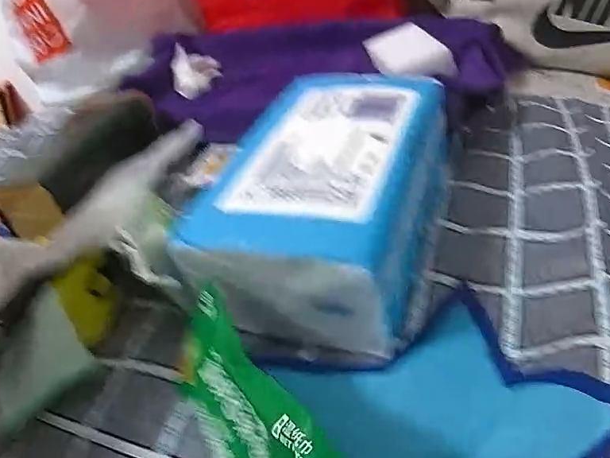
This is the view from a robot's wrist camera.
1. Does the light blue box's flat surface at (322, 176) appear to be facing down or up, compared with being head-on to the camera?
Up.
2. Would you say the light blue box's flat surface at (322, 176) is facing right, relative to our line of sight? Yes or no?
No.
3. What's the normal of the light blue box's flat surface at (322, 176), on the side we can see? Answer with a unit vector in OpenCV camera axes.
(-0.20, -0.74, -0.64)
